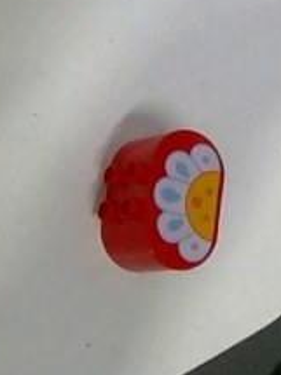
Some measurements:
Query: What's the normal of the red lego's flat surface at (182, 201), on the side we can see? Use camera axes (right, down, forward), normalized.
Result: (0.54, -0.11, -0.84)
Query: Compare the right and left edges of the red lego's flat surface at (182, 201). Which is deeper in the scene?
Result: right
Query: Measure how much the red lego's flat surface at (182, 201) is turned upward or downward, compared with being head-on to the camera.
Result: up by 7°
